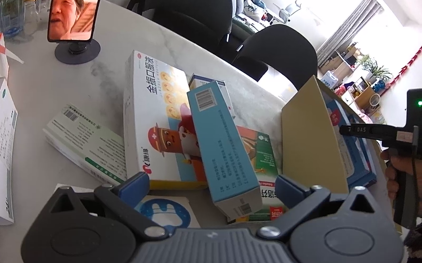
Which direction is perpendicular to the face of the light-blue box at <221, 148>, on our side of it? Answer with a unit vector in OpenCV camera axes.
x=-0.27, y=-0.58, z=-0.77
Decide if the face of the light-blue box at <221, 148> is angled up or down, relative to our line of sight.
Up
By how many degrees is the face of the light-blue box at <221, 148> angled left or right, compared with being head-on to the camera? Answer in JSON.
{"direction": "left", "degrees": 15}
